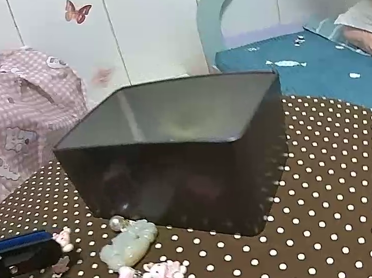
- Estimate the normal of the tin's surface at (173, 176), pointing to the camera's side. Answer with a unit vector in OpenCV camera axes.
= (-0.41, 0.55, -0.73)
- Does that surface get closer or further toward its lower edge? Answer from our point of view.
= further
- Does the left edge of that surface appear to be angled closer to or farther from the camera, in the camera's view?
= farther
